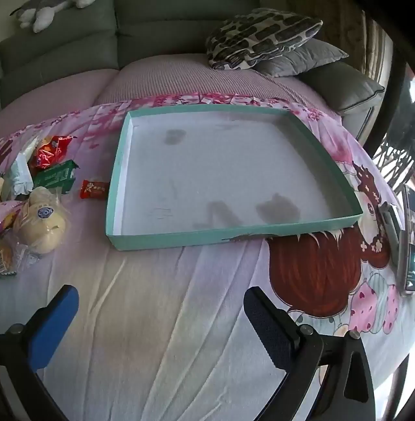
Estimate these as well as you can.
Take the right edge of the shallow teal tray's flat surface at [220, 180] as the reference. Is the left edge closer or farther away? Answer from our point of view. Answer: Closer
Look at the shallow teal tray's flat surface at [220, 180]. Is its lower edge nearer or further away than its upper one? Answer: Nearer
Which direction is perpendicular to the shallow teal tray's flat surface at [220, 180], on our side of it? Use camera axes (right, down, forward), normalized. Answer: [0.08, -0.57, -0.82]
